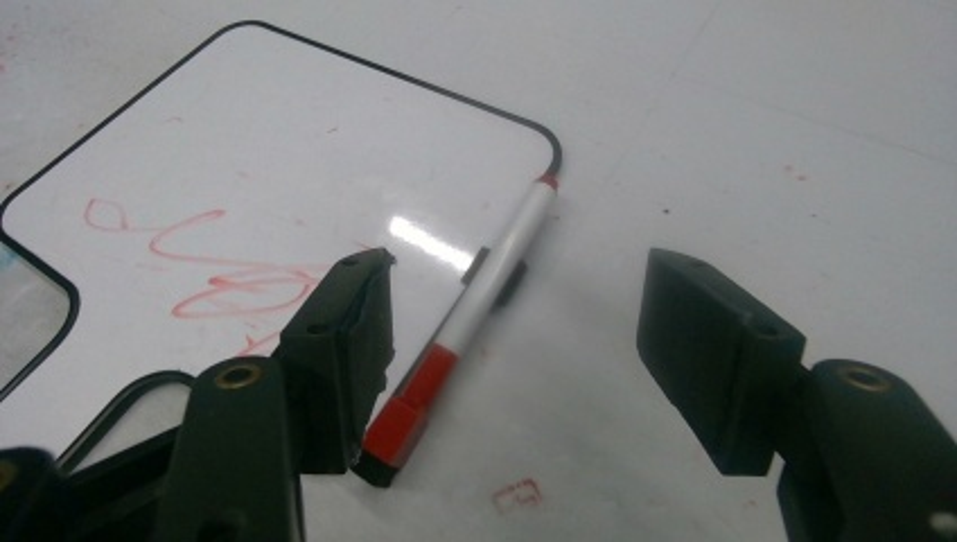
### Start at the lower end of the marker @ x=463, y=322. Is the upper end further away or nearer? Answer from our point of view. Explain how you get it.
Ends: upper x=554, y=176; lower x=364, y=479
Axis, lower to upper (right, down, forward): x=0.50, y=-0.77, z=0.40
Result: further away

